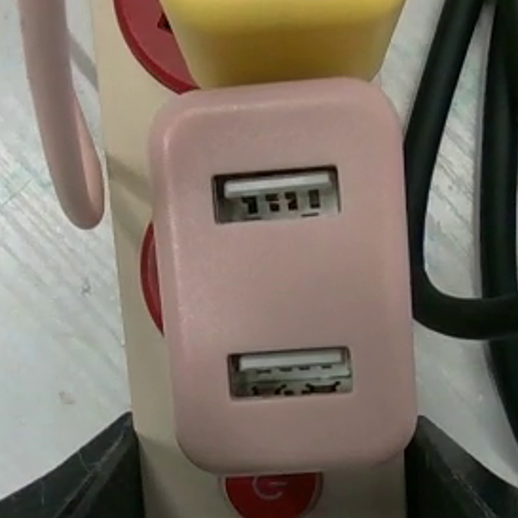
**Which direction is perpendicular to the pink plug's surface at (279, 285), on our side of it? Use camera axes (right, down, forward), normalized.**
[-0.05, 0.00, -1.00]

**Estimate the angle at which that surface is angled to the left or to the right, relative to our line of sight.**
1 degree left.

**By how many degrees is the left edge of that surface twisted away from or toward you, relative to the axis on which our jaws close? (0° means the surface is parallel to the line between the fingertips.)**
1 degree away.

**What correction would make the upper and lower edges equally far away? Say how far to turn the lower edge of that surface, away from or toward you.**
Turn it 2 degrees toward me.

